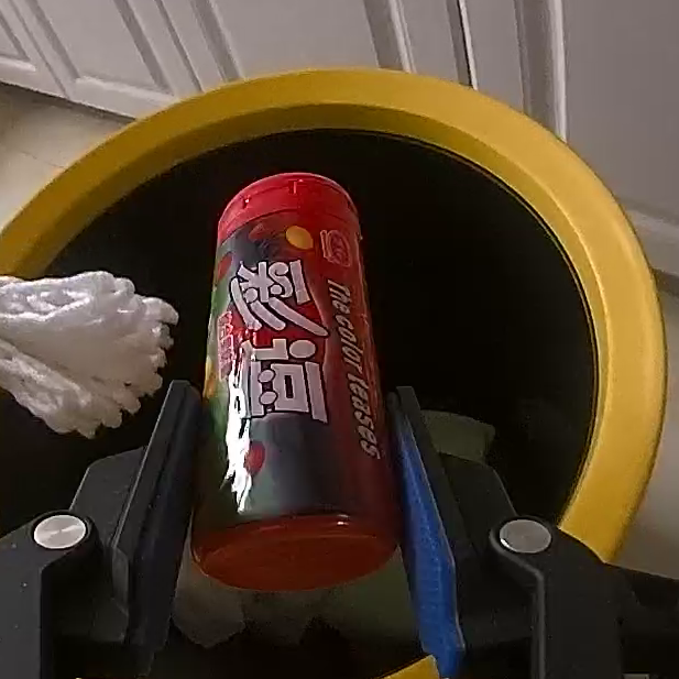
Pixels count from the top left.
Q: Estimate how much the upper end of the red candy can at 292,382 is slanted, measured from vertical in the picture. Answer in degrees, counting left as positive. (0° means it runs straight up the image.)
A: 0
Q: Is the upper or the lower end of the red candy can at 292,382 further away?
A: upper
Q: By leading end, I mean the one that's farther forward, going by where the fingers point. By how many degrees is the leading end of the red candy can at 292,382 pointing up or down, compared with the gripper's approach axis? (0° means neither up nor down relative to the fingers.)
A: up by 28 degrees
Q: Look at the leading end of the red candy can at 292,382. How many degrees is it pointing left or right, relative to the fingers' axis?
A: 0 degrees
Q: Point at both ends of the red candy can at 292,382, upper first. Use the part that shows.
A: 291,173 and 293,590
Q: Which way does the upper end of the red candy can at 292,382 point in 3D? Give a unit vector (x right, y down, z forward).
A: [-0.05, -0.78, 0.63]
